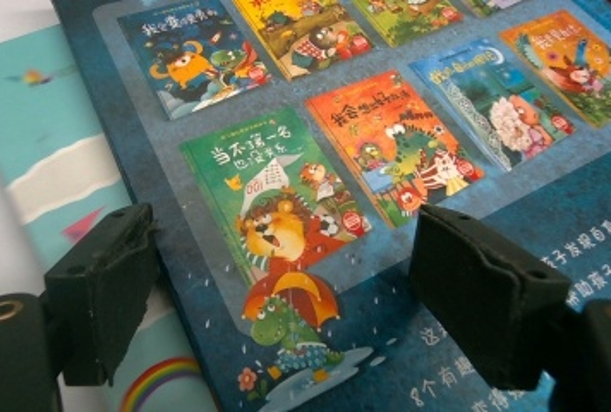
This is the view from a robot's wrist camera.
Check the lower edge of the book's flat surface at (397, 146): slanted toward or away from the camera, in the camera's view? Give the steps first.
Normal (right, down, forward): x=0.24, y=-0.43, z=-0.87
Result: toward the camera
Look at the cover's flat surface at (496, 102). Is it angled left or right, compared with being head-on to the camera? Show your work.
Normal (right, down, forward): x=0.23, y=-0.39, z=-0.89
Result: right
